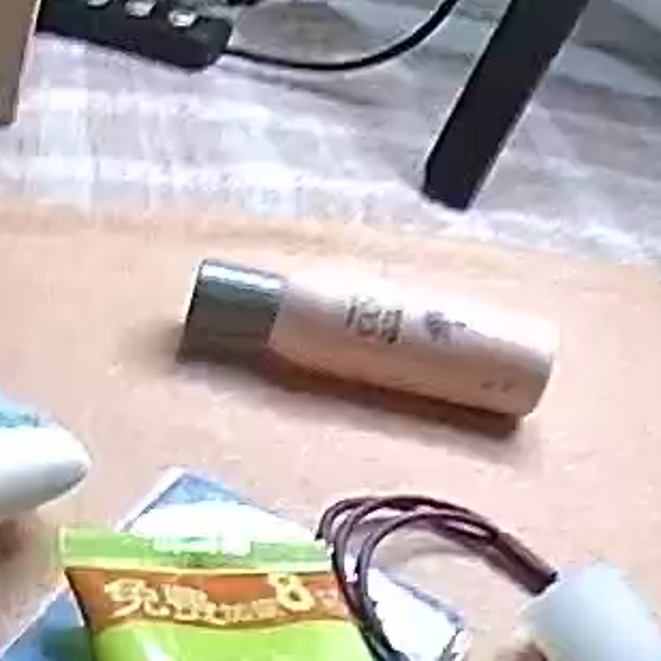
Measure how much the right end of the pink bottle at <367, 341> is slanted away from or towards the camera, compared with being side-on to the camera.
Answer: 3° away
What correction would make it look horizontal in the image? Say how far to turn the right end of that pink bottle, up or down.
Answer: turn it 13° up
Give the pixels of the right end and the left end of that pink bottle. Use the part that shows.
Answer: <547, 386> and <185, 304>
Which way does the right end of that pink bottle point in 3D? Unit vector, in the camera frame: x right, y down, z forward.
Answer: [0.97, 0.24, 0.02]
